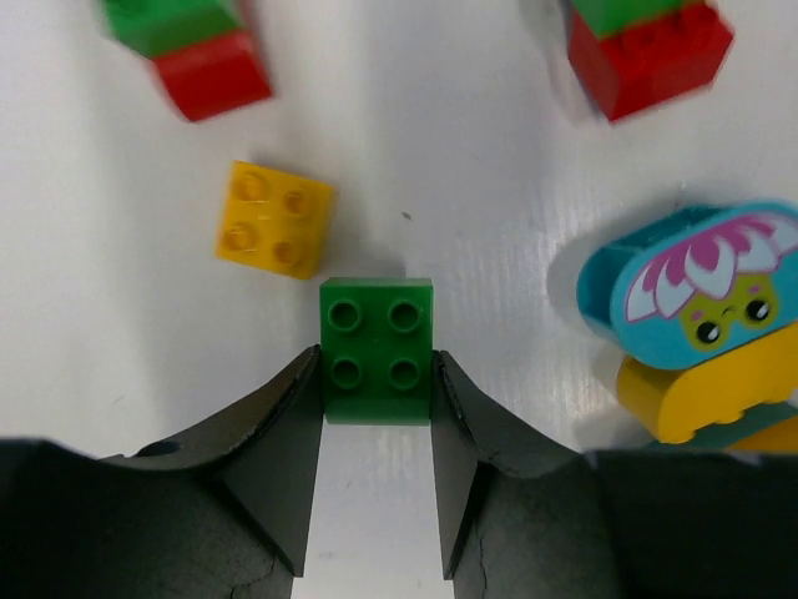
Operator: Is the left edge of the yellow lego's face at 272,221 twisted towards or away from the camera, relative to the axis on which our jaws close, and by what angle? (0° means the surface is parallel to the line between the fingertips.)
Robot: 0 deg
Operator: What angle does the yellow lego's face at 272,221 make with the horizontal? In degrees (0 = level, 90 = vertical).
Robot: 1 deg
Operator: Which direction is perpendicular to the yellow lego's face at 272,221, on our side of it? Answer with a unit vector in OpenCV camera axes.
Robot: [-0.01, 0.17, -0.98]
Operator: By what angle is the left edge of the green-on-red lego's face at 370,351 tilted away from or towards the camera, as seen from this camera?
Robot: away by 7 deg
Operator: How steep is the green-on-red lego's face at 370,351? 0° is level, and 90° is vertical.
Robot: 4 deg
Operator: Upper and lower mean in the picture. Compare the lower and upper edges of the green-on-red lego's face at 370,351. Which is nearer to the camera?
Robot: upper
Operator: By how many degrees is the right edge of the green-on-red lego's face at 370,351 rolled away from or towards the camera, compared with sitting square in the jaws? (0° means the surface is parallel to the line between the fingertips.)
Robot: towards by 3 deg
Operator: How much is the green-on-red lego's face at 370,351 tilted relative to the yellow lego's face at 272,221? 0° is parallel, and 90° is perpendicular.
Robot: 5 deg
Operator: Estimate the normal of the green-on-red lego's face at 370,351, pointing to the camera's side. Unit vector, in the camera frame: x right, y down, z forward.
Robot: [-0.06, 0.11, -0.99]
